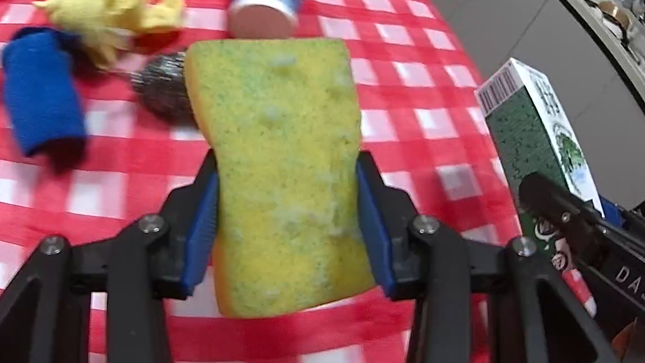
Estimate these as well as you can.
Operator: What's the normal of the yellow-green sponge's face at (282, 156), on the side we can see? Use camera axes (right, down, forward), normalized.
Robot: (0.34, -0.14, -0.93)
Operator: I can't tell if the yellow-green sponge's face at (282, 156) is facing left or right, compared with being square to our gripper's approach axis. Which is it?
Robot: right
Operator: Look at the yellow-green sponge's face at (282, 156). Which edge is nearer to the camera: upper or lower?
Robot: lower
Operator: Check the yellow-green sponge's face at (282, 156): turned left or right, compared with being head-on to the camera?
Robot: right
